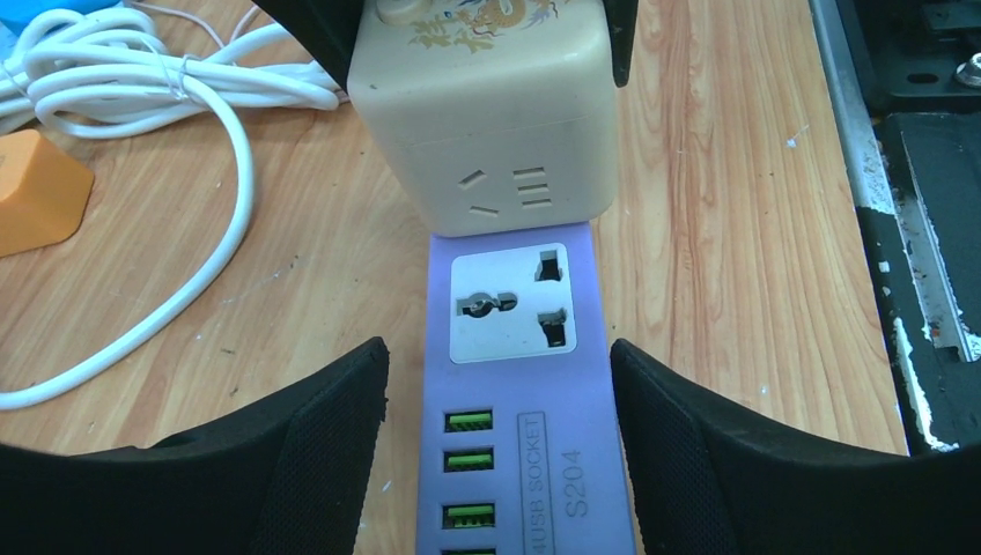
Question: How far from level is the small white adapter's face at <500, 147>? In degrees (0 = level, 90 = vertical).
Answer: 90 degrees.

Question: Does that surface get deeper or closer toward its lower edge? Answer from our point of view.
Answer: Deeper.

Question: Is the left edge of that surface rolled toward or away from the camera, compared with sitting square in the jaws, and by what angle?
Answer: 2 degrees toward the camera.

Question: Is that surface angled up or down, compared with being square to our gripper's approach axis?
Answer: Down.

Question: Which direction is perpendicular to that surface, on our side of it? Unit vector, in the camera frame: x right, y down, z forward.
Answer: (0.00, 0.87, -0.49)

